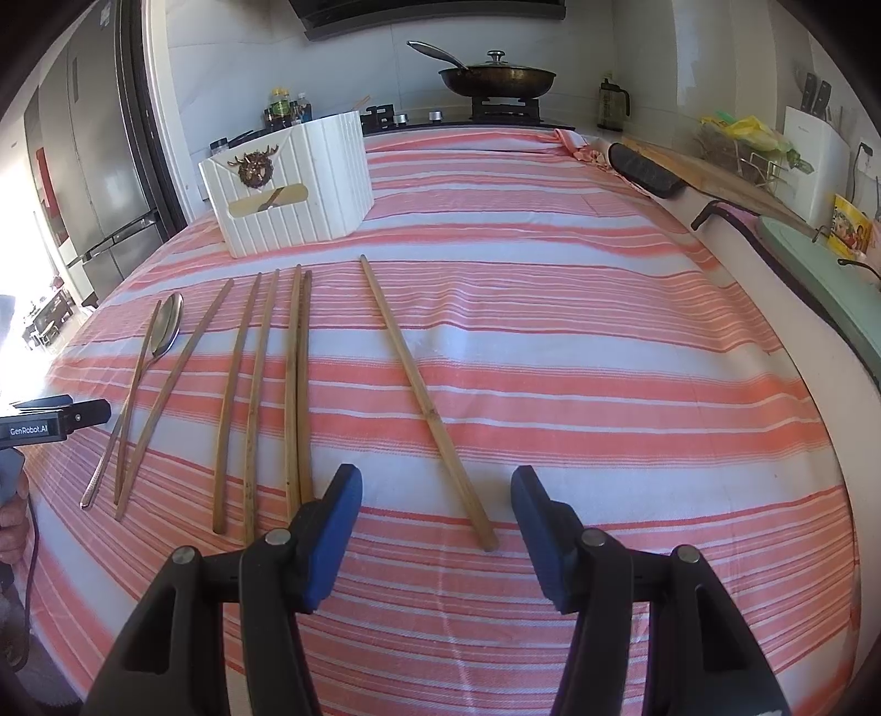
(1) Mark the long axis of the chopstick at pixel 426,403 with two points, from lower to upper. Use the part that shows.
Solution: 493,550 and 361,255
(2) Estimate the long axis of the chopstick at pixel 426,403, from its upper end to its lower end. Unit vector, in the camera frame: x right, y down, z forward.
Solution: [0.35, 0.64, -0.69]
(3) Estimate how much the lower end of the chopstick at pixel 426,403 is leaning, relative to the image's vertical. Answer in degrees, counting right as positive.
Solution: 24
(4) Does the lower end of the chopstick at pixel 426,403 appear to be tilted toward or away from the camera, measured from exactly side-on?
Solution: Toward
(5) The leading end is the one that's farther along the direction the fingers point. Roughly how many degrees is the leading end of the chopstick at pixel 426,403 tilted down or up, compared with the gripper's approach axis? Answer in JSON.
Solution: {"direction": "up", "degrees": 31}
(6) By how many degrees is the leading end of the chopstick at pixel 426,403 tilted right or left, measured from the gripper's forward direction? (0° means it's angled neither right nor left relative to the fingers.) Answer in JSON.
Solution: {"direction": "left", "degrees": 23}
